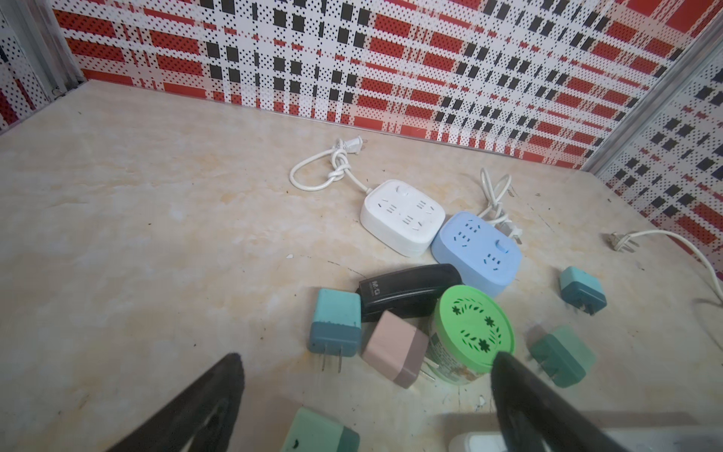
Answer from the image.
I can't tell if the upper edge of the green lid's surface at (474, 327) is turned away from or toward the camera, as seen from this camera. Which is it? away
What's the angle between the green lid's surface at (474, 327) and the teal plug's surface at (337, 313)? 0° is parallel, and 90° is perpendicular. 4 degrees
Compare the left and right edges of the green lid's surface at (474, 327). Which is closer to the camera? left
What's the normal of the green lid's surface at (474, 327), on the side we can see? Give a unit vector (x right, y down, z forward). [0.24, -0.69, -0.68]
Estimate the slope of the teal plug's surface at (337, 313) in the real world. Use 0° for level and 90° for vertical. 3 degrees
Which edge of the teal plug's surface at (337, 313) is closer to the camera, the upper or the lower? lower
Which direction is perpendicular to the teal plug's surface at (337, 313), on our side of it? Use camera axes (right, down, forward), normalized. [0.19, -0.73, -0.66]
